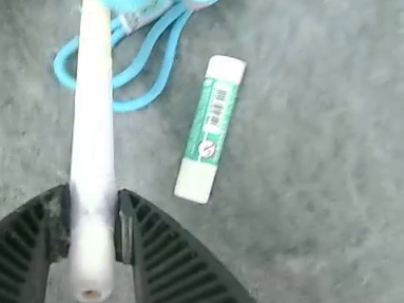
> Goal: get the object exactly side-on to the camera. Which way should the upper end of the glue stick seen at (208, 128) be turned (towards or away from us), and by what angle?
turn it 4° towards us
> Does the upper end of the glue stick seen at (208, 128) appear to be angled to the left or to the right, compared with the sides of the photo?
right
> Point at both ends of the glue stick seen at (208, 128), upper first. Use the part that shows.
(229, 56) and (188, 200)
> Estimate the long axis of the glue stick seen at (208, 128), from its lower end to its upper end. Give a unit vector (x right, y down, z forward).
x=0.28, y=-0.96, z=0.02
